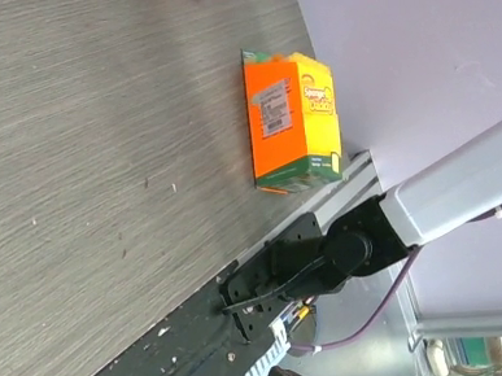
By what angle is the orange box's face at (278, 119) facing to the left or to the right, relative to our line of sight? left by 35°
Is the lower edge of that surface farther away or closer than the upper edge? closer
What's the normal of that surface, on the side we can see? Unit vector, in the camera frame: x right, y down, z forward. x=-0.60, y=-0.09, z=-0.79
